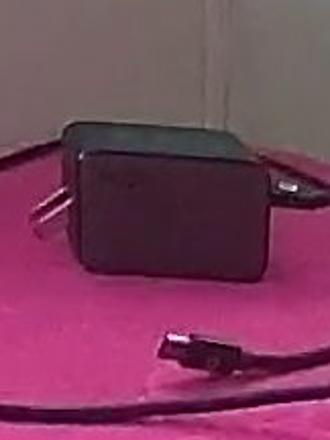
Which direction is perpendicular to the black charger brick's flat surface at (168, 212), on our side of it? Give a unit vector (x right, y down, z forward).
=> x=0.17, y=0.24, z=-0.95
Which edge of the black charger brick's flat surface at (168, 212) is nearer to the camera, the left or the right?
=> left
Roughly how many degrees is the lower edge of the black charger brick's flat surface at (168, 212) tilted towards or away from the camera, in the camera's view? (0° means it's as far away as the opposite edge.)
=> away by 14 deg
